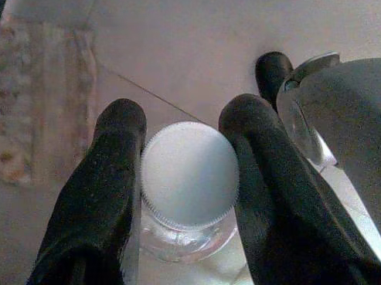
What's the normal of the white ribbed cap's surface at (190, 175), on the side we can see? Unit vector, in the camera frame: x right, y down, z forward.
[0.14, -0.22, -0.96]

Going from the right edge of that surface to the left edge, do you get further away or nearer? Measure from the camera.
nearer

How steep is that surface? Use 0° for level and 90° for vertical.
37°

